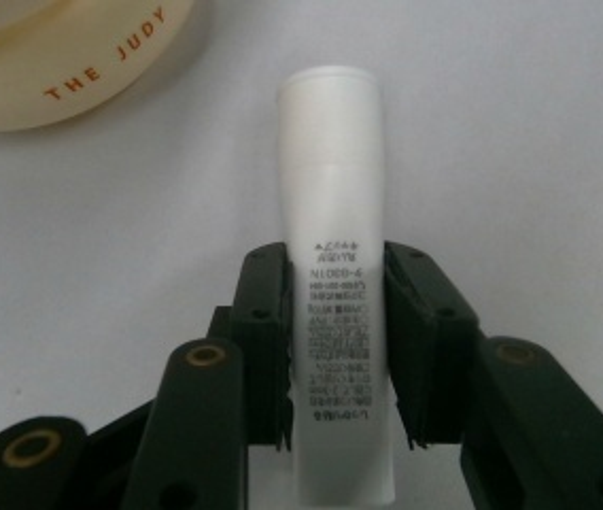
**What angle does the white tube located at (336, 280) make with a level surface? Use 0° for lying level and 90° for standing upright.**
2 deg

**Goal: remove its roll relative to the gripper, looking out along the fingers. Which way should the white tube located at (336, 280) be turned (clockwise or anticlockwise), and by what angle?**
turn it 3 deg clockwise

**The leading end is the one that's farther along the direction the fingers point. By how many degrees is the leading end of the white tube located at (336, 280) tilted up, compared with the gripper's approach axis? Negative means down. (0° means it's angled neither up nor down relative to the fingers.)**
66

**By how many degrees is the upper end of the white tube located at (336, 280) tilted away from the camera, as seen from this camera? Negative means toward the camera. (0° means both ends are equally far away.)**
4

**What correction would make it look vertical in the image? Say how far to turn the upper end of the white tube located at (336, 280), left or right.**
turn it 4 deg right

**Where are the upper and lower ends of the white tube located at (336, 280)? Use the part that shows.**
(322, 68) and (350, 504)

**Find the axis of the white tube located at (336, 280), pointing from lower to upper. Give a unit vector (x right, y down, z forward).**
(-0.06, -0.99, 0.12)

